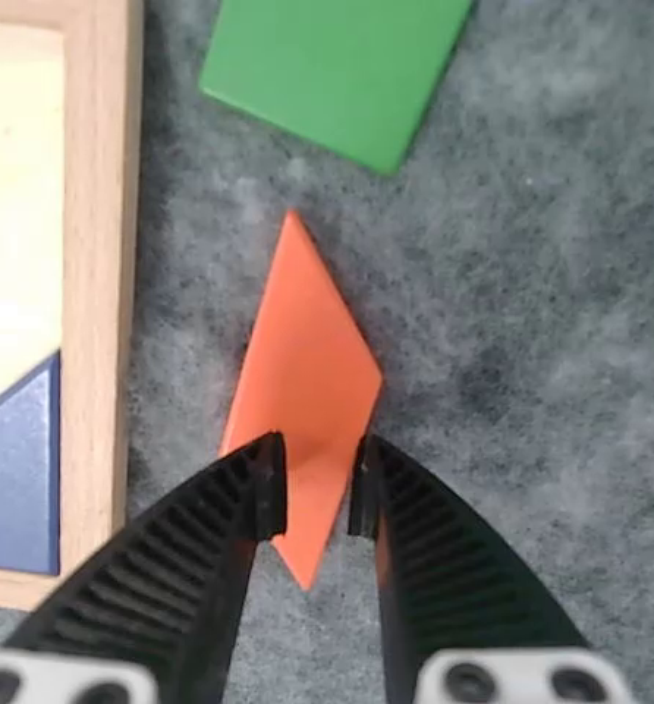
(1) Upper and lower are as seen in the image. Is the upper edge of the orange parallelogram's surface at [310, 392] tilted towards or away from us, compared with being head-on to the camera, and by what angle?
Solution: 22° towards
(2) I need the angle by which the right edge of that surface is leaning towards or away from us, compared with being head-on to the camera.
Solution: 4° towards
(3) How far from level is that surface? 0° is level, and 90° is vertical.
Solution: 3°
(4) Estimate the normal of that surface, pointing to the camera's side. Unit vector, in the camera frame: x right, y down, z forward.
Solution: (-0.04, 0.32, -0.94)
